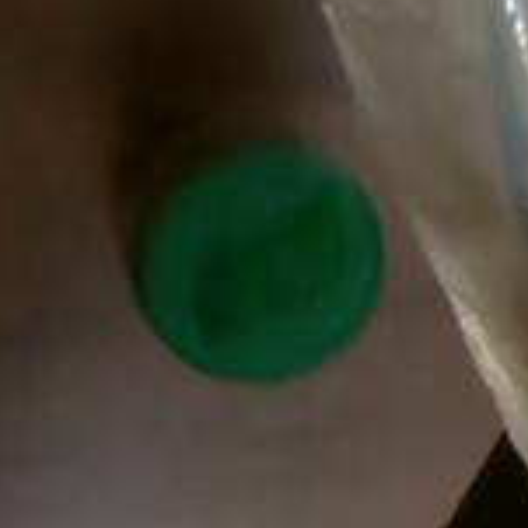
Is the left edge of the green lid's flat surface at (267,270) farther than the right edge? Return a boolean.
false

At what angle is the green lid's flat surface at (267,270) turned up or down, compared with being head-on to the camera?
8° down

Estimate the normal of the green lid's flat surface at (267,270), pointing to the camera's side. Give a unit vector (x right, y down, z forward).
[0.19, 0.13, -0.97]

